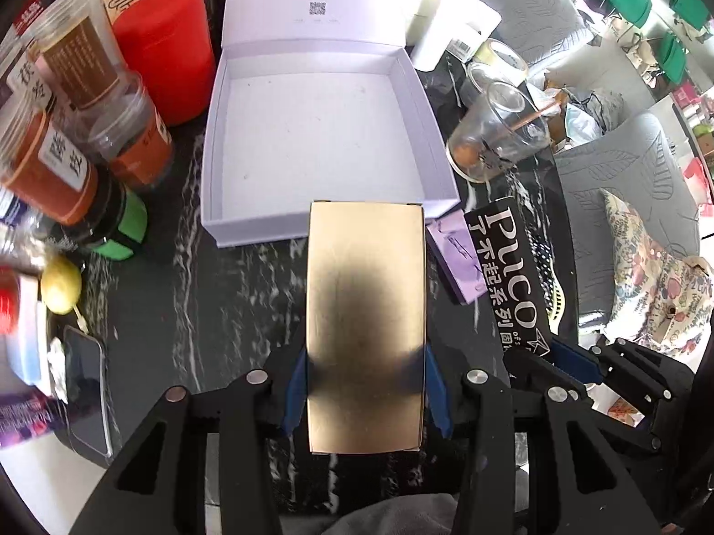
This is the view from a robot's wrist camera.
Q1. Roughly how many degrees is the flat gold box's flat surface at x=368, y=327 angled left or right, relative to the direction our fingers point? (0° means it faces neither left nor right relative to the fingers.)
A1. right by 6°

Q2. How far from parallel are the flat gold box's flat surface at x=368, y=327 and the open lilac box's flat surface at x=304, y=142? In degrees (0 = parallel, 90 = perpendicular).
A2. 9°

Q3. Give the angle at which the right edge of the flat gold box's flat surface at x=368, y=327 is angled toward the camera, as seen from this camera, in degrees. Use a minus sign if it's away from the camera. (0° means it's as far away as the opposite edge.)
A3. -7

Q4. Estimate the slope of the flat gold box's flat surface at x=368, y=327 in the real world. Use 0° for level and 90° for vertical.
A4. 9°

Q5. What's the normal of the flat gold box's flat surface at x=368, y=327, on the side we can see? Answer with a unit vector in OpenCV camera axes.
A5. x=0.08, y=-0.08, z=-0.99

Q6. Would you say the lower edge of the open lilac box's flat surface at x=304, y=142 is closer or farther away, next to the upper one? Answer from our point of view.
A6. closer

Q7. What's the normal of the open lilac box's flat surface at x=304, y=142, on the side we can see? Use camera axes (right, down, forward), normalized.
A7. x=0.21, y=-0.16, z=-0.97

